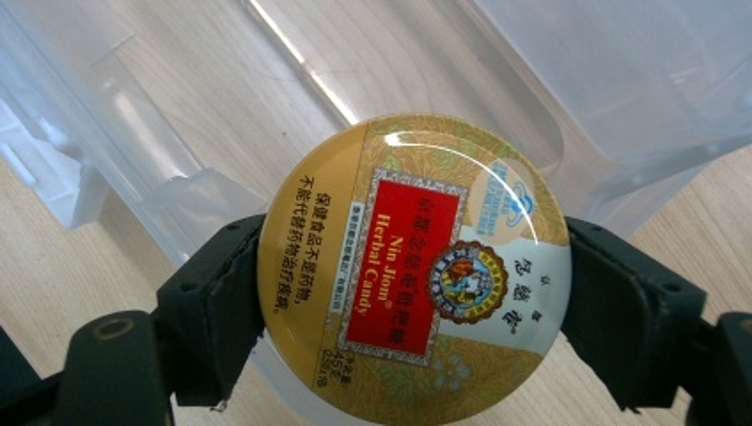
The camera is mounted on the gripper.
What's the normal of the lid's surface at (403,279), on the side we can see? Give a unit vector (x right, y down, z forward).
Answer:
[-0.02, 0.02, -1.00]
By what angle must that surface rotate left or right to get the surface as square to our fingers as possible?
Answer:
turn it 2 deg right
